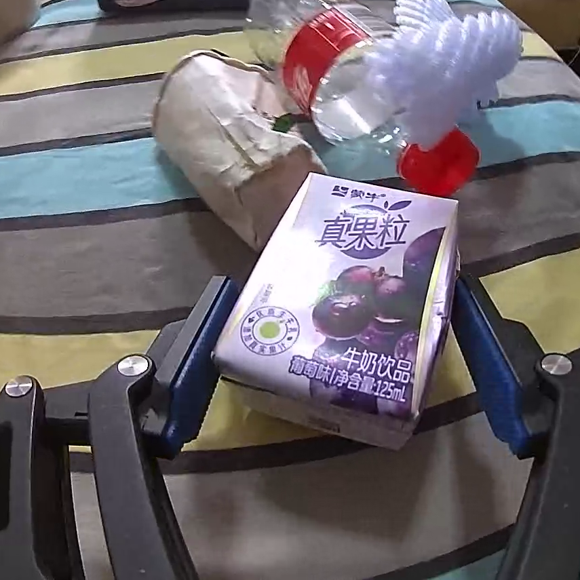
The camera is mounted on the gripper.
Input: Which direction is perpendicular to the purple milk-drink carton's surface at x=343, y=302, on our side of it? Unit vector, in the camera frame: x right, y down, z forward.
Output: x=-0.11, y=-0.52, z=-0.85
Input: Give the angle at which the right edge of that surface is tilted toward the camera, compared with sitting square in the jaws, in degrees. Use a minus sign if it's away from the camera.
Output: 1
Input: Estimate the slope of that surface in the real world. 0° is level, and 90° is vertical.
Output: 8°.
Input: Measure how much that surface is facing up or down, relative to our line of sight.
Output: 30° up.
